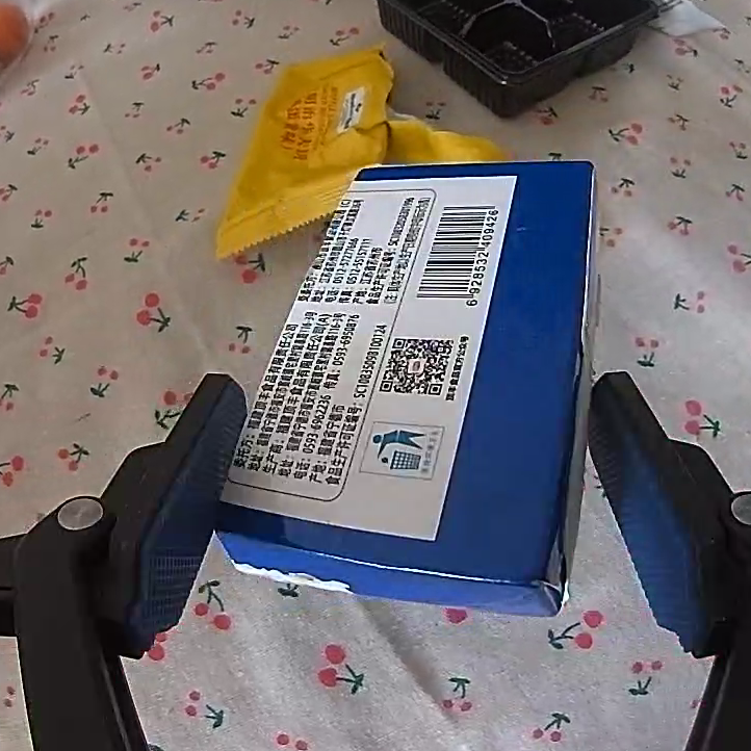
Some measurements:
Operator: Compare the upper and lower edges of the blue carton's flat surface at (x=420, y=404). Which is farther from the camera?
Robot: Upper.
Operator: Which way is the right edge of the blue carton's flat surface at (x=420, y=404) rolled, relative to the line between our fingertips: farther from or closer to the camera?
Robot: Closer.
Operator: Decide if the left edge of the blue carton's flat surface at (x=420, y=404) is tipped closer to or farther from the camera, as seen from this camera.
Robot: Farther.
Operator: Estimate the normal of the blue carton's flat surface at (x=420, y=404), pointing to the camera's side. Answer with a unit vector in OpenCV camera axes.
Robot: (-0.27, -0.49, -0.83)
